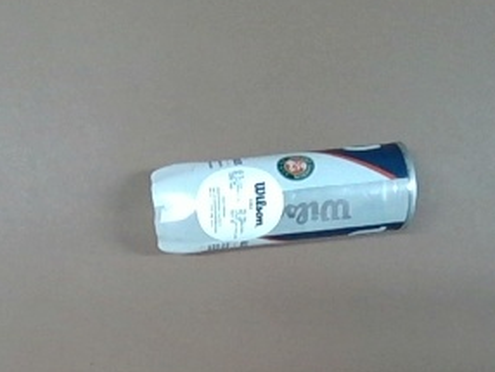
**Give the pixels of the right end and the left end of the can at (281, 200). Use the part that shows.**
(416, 187) and (154, 213)

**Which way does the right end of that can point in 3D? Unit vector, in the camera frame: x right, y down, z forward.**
(0.99, -0.09, 0.12)

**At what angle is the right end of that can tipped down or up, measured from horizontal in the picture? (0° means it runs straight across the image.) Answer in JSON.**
{"direction": "up", "degrees": 6}

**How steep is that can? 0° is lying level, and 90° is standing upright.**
0°

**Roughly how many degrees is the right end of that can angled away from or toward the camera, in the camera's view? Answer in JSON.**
{"direction": "away", "degrees": 10}

